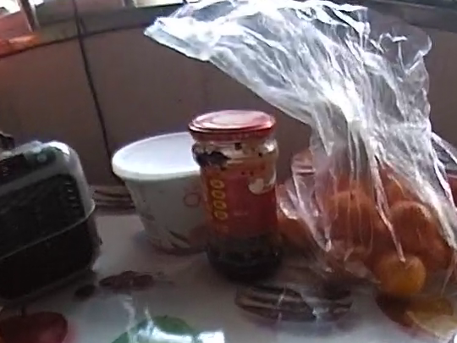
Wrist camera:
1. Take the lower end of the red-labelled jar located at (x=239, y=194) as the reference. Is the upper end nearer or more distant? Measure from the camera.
nearer
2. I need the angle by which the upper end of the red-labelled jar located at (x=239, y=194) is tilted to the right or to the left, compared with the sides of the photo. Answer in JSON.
{"direction": "left", "degrees": 7}
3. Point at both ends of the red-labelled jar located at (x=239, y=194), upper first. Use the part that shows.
(x=227, y=110) and (x=248, y=280)
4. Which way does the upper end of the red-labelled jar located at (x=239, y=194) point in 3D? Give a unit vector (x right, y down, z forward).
[-0.11, -0.93, -0.34]
